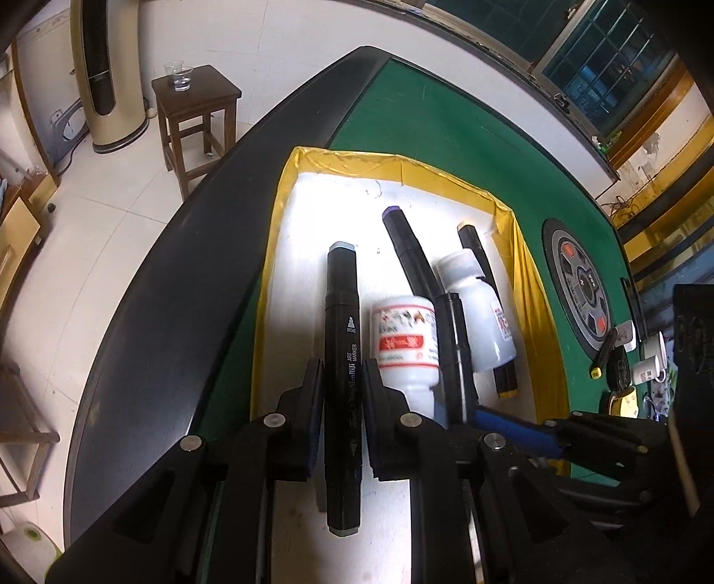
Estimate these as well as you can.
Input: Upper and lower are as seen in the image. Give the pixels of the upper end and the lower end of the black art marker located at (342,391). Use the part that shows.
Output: (341,242) and (342,536)
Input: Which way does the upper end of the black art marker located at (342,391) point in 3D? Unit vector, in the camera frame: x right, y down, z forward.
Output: (-0.03, -0.90, 0.44)
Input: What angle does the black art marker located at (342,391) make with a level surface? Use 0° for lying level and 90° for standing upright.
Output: 2 degrees
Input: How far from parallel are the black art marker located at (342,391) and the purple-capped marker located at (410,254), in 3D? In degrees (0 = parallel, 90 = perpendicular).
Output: 17 degrees
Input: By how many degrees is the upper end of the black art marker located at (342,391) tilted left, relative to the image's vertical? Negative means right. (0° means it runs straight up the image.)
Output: 0
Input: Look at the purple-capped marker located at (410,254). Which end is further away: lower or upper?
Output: The upper end
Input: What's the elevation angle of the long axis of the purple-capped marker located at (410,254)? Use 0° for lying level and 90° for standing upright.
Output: 3 degrees
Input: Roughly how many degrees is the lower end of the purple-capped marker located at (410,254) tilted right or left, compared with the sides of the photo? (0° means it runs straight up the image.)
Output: Right by 25 degrees
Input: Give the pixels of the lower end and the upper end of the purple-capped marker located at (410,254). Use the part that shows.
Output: (432,302) and (387,207)
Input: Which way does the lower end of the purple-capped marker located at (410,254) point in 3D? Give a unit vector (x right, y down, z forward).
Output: (0.31, 0.88, -0.35)
